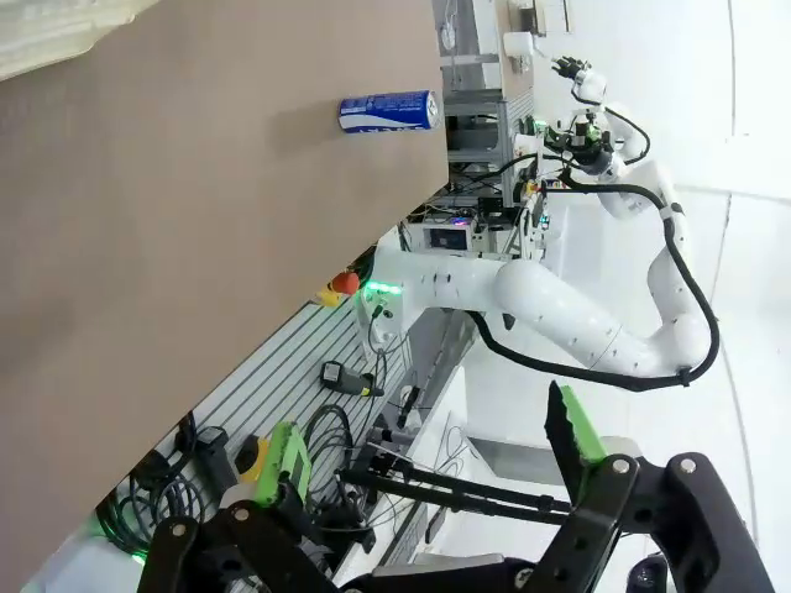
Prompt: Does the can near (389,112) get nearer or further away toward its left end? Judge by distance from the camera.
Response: Further away.

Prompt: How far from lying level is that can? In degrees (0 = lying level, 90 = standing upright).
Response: 87 degrees.

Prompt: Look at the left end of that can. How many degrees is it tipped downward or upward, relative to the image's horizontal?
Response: Down by 6 degrees.

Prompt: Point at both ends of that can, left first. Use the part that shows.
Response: (338,118) and (440,107)

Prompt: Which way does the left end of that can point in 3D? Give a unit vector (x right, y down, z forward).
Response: (-0.92, -0.06, 0.38)

